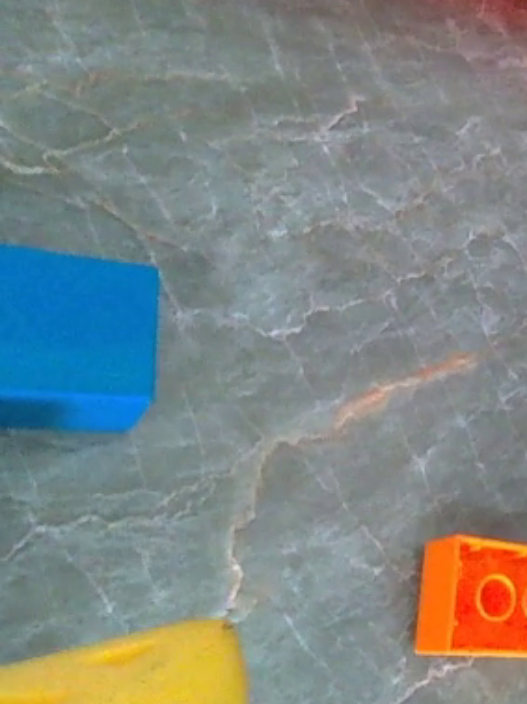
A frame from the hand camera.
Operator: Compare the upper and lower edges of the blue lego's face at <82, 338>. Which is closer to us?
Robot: Lower.
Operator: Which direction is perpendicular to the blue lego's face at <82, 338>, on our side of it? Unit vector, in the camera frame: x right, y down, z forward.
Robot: [0.28, -0.28, -0.92]
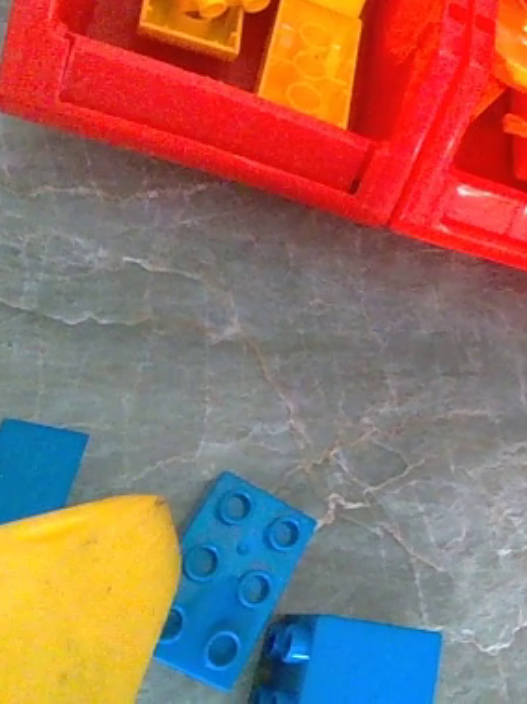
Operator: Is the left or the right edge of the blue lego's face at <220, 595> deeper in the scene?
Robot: Right.
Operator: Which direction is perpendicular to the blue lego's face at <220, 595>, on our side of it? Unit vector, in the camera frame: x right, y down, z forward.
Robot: [0.29, -0.27, -0.92]
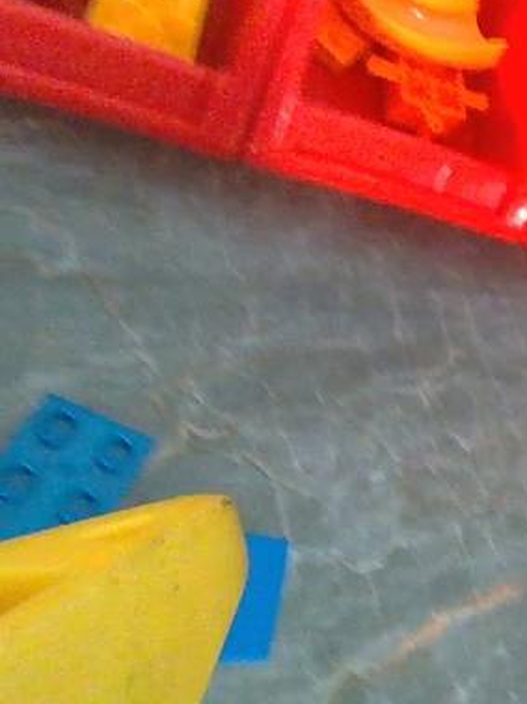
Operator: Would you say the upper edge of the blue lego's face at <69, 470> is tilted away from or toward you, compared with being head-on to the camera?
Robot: Away.
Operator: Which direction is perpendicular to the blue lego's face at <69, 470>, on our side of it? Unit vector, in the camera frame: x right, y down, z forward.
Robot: [0.31, -0.31, -0.90]
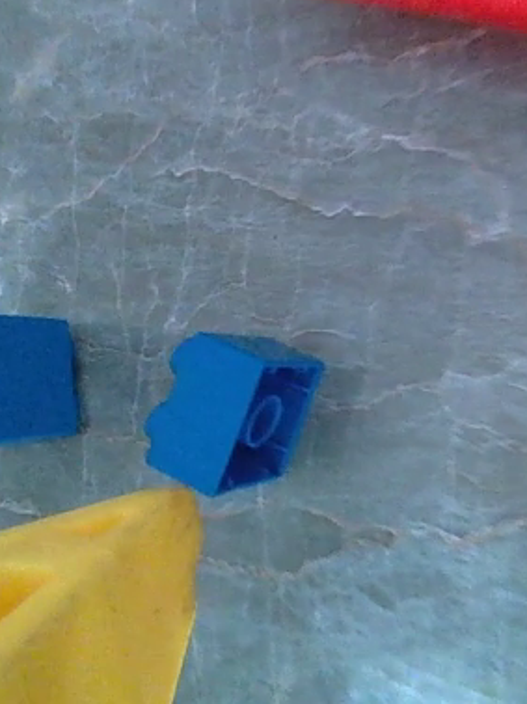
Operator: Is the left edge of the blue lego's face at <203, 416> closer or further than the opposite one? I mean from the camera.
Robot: Further.
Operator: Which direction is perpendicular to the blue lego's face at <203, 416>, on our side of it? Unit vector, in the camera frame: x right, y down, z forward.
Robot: [-0.48, -0.02, -0.88]
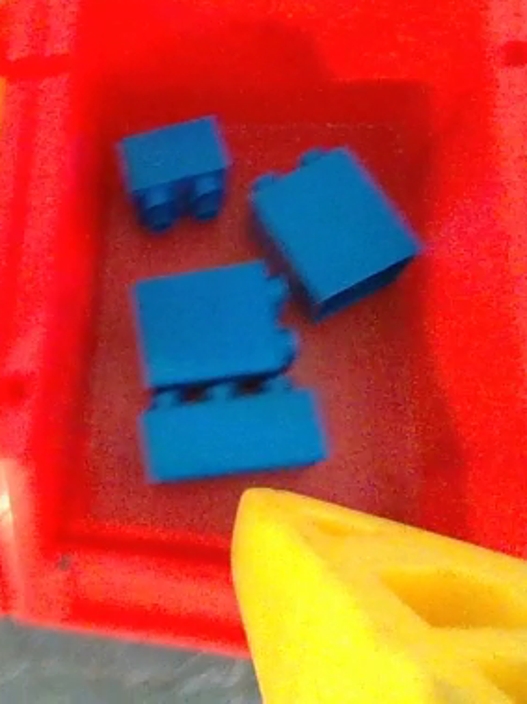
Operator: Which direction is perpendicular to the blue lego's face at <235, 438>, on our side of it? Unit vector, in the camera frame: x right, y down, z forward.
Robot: [0.11, -0.22, -0.97]
